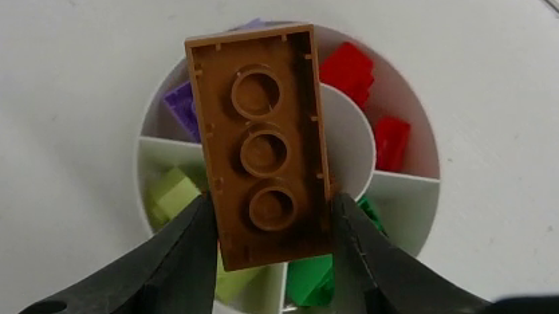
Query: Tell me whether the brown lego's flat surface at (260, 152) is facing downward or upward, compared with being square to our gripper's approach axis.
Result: Upward
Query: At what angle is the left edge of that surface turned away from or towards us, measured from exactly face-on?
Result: Towards us by 4°
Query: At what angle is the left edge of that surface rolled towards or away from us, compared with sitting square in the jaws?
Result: Towards us by 8°
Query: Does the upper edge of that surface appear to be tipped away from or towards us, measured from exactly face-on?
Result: Towards us
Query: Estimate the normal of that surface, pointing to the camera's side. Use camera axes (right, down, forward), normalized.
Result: [0.11, 0.26, -0.96]
